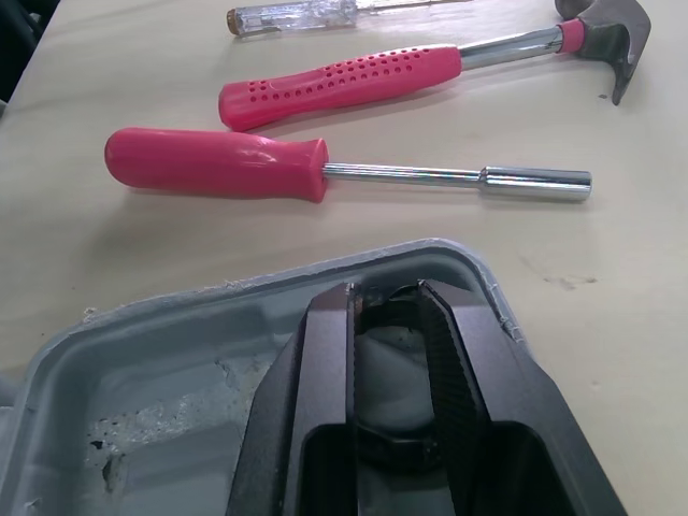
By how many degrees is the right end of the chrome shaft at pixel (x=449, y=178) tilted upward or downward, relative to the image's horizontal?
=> 4° down
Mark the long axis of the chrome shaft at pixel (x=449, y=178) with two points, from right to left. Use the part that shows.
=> (x=591, y=187) and (x=322, y=170)
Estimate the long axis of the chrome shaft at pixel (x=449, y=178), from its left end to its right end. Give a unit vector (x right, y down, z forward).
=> [0.96, 0.11, -0.25]
